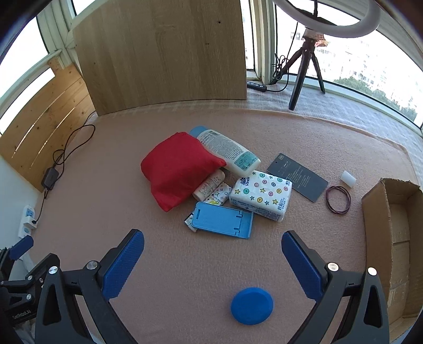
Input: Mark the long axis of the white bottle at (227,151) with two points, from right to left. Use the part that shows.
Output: (253,172) and (200,131)
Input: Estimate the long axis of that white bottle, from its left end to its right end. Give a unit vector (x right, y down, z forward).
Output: x=0.58, y=0.56, z=-0.59
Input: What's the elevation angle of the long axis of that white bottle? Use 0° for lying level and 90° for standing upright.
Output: 4 degrees.
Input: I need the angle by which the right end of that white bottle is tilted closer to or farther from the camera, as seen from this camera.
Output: 39 degrees closer.
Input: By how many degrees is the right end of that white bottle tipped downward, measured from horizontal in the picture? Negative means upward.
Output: 37
